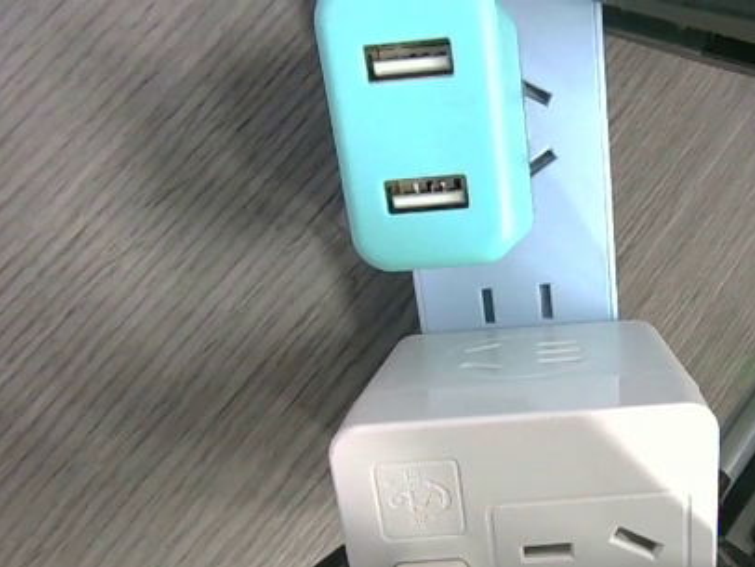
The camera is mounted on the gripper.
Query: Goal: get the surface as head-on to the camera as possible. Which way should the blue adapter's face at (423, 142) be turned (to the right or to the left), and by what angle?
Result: Turn it to the right by 7°
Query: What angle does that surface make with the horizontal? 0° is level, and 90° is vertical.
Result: 37°
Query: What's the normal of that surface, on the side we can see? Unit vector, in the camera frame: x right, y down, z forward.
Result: (-0.19, 0.21, -0.96)
